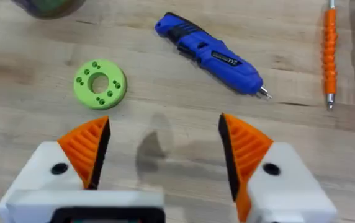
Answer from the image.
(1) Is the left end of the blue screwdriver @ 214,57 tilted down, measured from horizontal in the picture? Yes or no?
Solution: No
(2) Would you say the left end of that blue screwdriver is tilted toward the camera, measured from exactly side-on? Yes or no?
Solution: No
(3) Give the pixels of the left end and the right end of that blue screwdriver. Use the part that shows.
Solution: 160,18 and 271,98
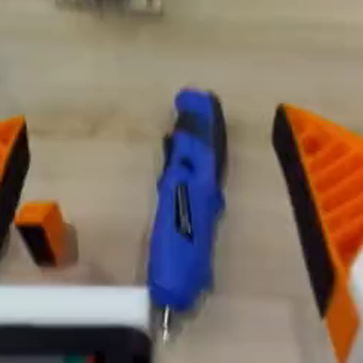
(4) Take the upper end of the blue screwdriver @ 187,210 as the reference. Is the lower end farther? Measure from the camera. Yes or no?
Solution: No
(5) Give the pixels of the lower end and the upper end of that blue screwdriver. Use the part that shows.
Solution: 167,340 and 205,91
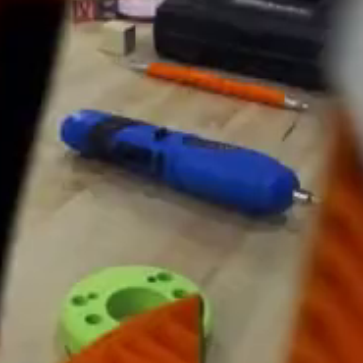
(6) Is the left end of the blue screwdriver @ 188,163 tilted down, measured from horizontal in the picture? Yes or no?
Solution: No
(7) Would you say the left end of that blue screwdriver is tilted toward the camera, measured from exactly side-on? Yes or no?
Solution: No
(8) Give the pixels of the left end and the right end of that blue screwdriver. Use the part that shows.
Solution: 63,120 and 311,205
